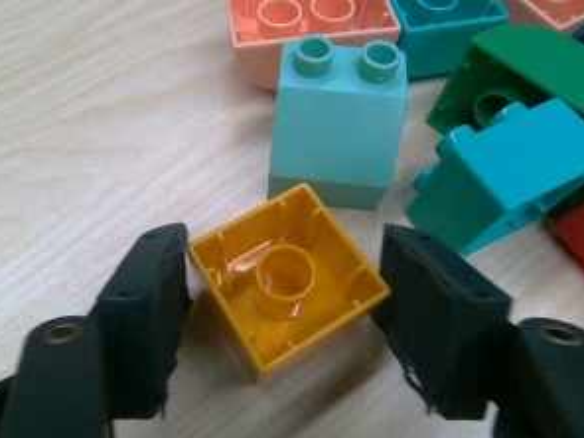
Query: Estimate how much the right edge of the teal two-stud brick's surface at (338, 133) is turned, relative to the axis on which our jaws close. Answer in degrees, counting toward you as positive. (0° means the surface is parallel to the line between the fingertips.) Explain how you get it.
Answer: Normal (right, down, forward): [0.01, 0.32, -0.95]
Line between the fingertips: [0.99, 0.00, 0.10]
Result: 5
